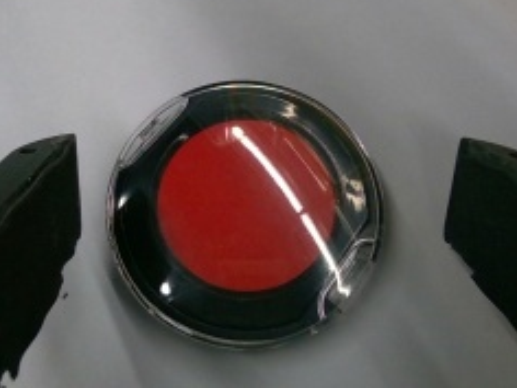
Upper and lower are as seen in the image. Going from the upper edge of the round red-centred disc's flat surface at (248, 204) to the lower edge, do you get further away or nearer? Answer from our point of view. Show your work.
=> Normal (right, down, forward): (0.03, -0.28, -0.96)
Result: Nearer.
